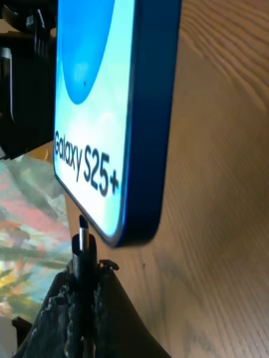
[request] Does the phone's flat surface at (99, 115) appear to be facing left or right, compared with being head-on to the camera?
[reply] Left
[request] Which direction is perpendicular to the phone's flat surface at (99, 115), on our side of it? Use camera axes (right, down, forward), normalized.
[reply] (-0.92, 0.01, -0.40)
